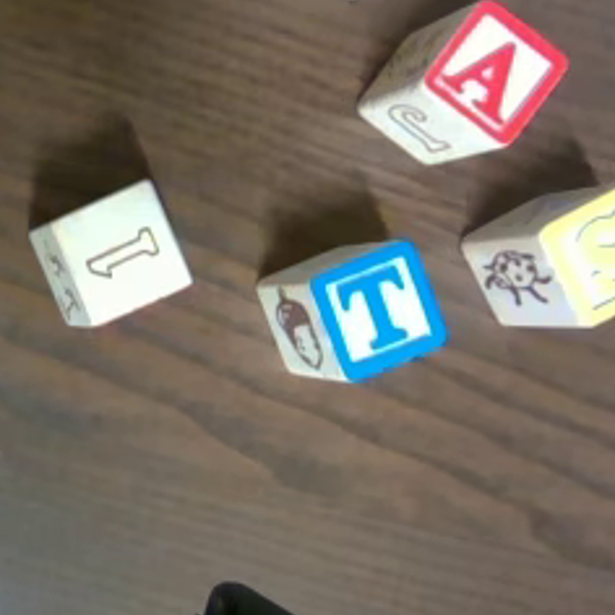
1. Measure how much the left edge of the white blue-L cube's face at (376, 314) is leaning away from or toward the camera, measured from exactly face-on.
31° toward.
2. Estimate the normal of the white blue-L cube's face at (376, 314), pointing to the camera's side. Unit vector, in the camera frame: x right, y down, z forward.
(0.46, -0.01, -0.89)
